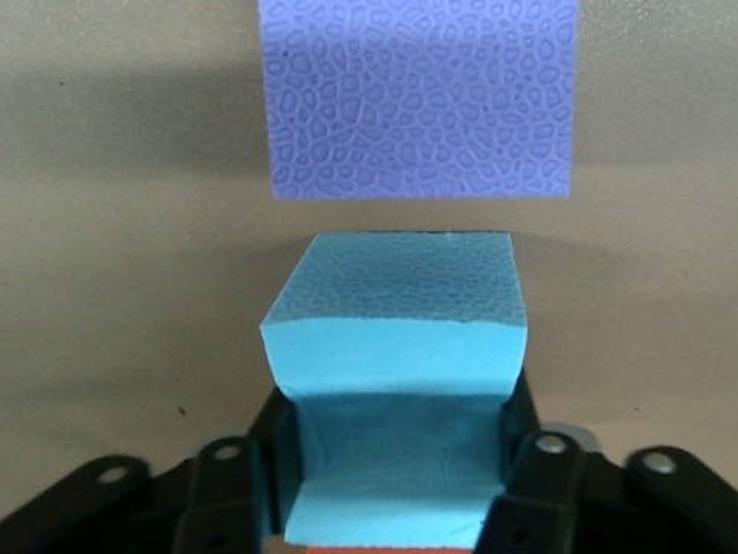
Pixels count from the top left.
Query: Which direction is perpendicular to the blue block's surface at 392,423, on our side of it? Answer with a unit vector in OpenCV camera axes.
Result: (-0.15, 0.37, -0.92)
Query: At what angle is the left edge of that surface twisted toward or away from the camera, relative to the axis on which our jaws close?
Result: 2 degrees away from the camera
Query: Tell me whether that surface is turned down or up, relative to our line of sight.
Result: down
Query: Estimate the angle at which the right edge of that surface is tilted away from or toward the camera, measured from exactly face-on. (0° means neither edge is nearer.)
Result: 7 degrees toward the camera
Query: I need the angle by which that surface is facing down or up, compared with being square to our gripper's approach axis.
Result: 6 degrees down
